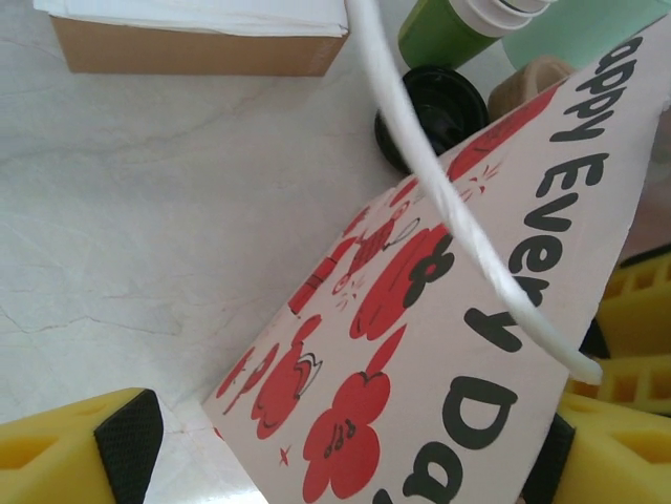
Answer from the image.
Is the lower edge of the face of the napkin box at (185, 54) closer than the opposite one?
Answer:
Nope
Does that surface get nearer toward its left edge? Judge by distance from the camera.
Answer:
Yep
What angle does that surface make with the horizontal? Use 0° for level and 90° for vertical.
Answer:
89°
